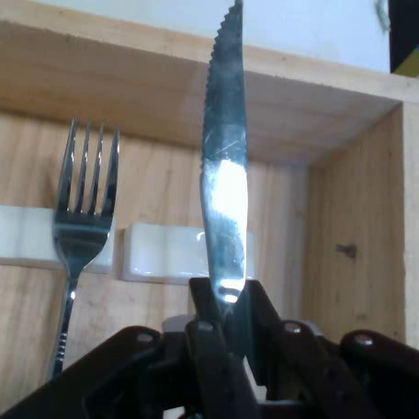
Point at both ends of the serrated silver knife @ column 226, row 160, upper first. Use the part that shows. column 227, row 1 and column 225, row 309
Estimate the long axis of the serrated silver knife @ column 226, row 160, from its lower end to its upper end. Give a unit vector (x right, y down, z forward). [0.00, -0.99, 0.10]
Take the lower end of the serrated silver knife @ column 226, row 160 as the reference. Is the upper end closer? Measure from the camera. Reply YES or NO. NO
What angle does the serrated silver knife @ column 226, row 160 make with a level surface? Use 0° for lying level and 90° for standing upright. 14°
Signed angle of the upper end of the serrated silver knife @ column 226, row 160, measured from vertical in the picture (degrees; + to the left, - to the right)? 0
